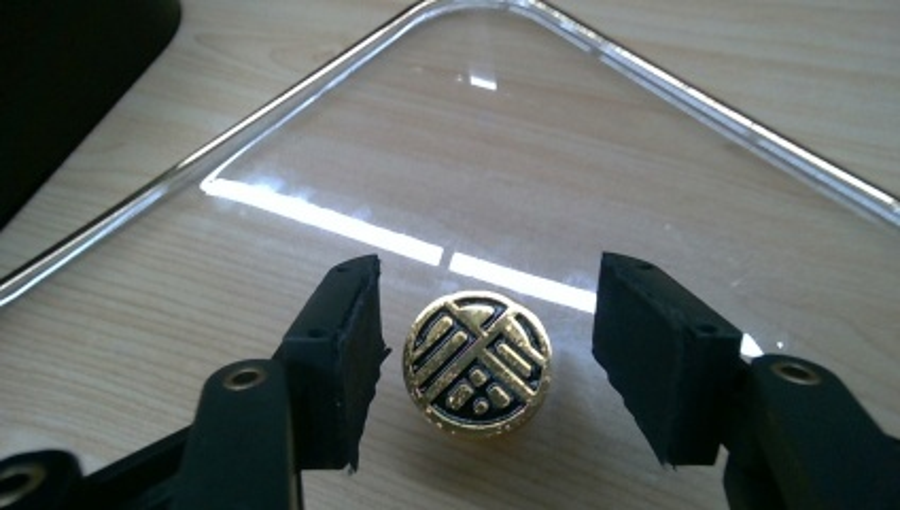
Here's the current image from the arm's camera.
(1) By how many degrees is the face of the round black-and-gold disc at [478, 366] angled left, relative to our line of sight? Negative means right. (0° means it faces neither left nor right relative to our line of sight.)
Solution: 1
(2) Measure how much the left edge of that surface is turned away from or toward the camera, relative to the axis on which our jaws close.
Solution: 5° away.
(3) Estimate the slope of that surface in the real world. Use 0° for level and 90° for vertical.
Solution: 12°.
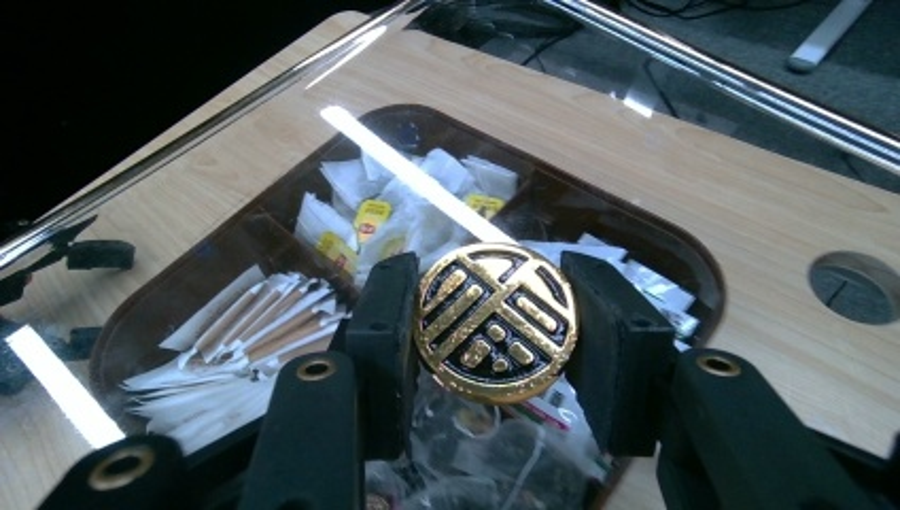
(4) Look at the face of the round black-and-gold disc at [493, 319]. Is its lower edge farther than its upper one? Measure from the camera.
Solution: No.
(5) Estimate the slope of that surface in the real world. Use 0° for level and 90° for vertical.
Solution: 11°.
